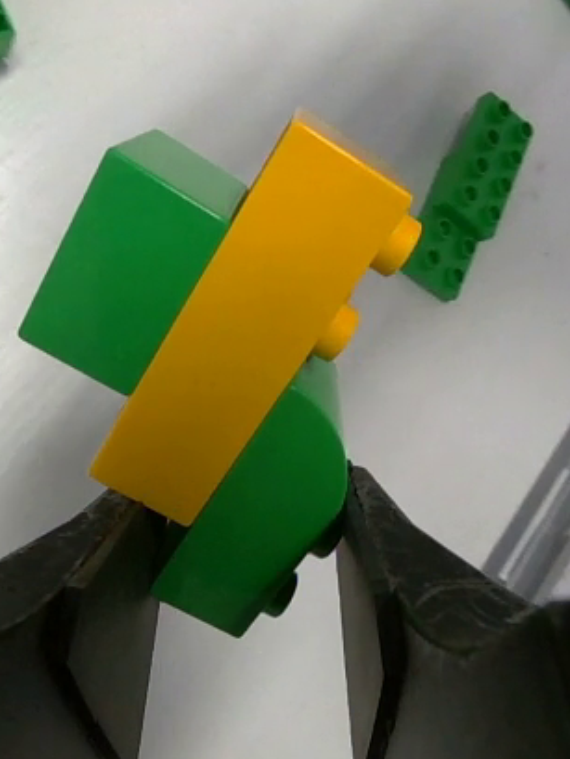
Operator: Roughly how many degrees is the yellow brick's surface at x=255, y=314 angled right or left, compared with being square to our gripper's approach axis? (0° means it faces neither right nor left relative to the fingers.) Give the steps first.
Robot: Normal (right, down, forward): x=0.00, y=0.39, z=-0.92
Fingers: x=0.00, y=-0.76, z=0.66
Result: 0 degrees.
